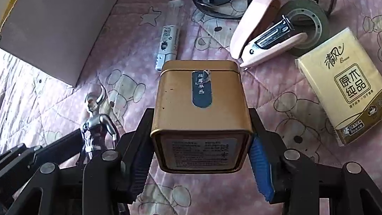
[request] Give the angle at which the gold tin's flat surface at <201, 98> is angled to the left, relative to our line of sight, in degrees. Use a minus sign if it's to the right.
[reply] 0
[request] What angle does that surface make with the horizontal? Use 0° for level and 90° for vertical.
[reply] 30°
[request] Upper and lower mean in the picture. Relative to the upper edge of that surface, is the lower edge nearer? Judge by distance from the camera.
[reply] Yes
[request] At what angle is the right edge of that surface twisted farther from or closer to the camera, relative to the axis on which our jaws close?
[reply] 0°
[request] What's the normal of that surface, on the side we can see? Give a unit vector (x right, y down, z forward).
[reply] [-0.03, -0.61, -0.79]
